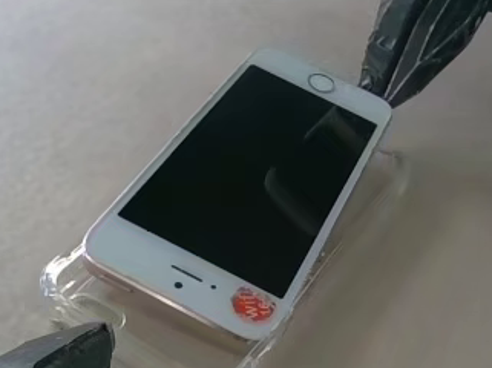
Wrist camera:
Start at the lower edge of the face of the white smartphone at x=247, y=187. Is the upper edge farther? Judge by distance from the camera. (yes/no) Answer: Yes
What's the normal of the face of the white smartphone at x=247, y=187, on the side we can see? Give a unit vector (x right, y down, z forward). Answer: (0.15, -0.68, -0.72)
